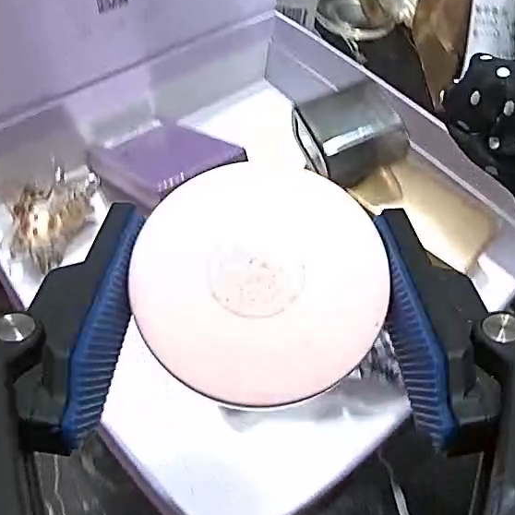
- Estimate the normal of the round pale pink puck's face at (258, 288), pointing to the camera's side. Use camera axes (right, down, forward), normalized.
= [0.00, -0.33, -0.94]
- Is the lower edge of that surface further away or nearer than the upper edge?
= Nearer
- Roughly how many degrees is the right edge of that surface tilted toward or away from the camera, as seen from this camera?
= 0°
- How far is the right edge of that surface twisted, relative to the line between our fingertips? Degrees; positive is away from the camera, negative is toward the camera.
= -2
